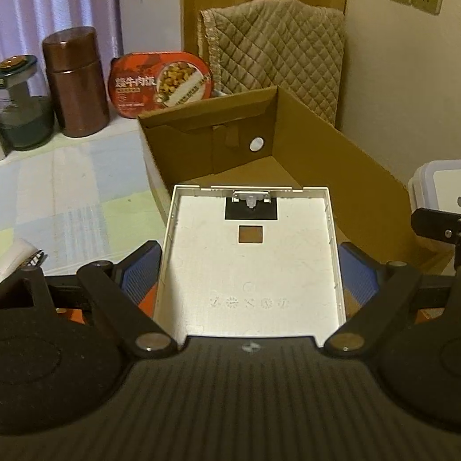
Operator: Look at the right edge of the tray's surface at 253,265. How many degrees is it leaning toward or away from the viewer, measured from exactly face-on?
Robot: Toward by 2 degrees
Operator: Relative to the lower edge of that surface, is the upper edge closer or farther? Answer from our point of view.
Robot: Farther
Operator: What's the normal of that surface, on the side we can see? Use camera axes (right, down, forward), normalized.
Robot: [-0.08, -0.51, -0.86]
